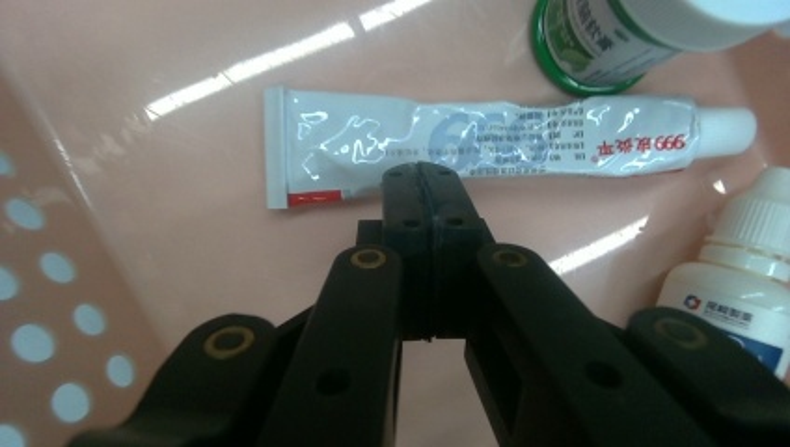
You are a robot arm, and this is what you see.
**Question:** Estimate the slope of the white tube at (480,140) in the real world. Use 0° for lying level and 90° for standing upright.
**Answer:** 8°

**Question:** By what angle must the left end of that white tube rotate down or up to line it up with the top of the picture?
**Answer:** turn it 1° up

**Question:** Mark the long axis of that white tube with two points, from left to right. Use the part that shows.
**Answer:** (262,145) and (753,134)

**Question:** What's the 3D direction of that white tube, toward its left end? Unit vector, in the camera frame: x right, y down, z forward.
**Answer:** (-0.99, 0.00, 0.10)

